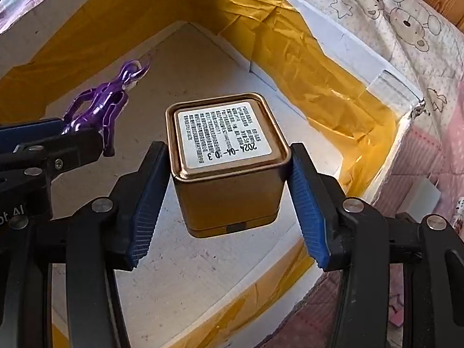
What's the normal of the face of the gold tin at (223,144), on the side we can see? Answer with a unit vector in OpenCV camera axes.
x=-0.01, y=-0.59, z=-0.81
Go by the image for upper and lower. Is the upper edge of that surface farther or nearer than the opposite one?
Farther
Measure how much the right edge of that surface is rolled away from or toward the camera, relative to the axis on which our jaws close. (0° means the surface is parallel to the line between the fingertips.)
Toward the camera by 1 deg
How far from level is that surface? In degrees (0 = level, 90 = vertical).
26 deg
